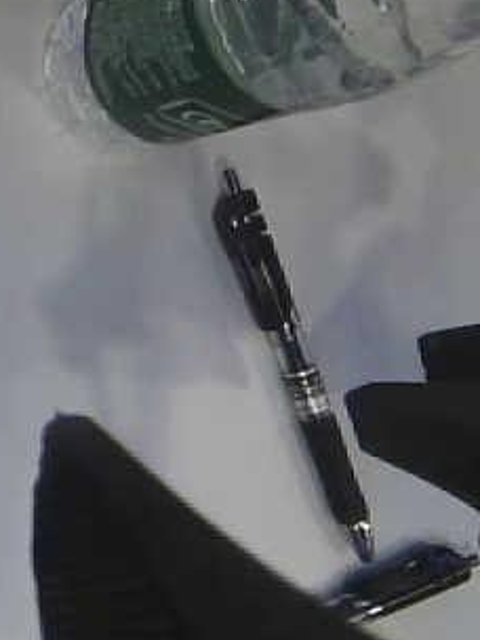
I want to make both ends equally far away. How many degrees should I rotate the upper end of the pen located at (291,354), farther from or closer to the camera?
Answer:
turn it farther from the camera by 17 deg
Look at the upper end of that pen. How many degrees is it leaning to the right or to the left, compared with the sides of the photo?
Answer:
left by 20 deg
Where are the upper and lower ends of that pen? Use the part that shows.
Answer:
(220,165) and (367,561)
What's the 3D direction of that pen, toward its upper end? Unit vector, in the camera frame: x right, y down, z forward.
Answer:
x=-0.30, y=-0.92, z=-0.25
